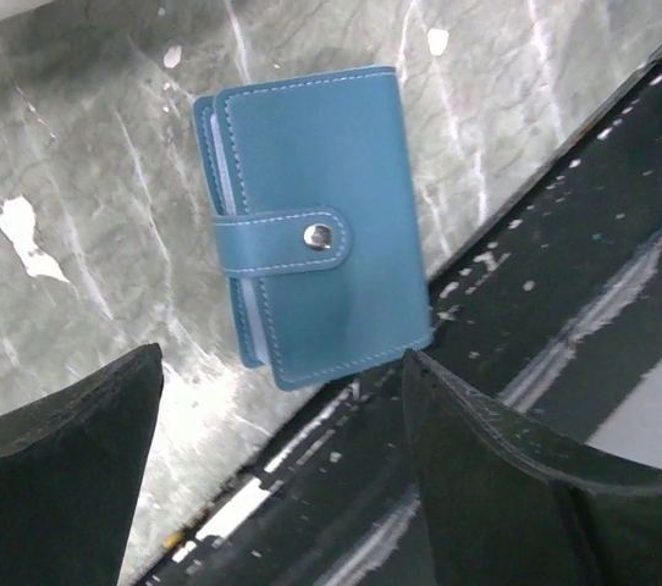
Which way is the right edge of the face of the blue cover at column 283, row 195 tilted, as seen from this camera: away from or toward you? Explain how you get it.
Normal (right, down, forward): [0.40, 0.12, -0.91]
Result: away
